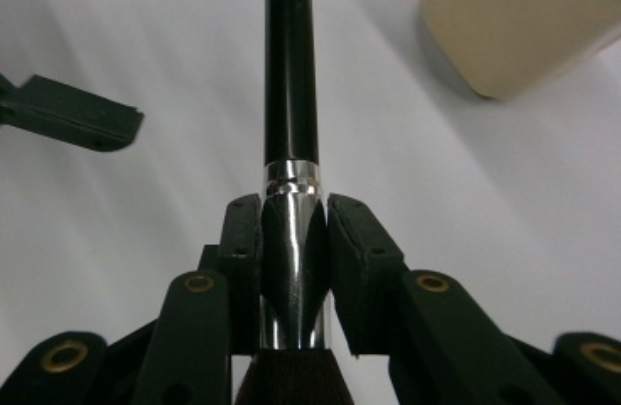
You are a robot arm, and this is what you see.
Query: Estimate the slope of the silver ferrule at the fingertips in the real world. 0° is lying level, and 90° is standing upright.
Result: 4°
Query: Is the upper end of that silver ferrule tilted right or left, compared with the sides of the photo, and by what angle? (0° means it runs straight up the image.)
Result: 2° left
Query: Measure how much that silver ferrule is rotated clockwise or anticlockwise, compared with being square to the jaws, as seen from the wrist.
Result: 1° anticlockwise
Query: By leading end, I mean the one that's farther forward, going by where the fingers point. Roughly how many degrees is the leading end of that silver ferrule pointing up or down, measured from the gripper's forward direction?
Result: 57° up
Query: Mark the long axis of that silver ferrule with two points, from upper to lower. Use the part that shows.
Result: (292, 160) and (299, 348)
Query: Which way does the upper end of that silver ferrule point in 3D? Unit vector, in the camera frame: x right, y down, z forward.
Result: (-0.05, -0.97, 0.26)
